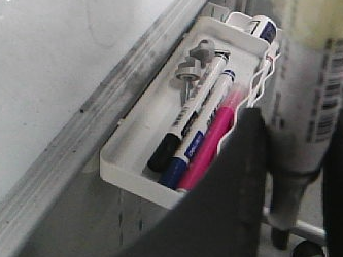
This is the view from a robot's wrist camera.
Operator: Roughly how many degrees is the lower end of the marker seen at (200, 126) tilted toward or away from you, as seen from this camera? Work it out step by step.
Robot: Ends: lower (167, 187); upper (230, 70)
Axis, upper to lower (right, down, forward): (-0.41, 0.69, -0.60)
Result: toward me by 39°
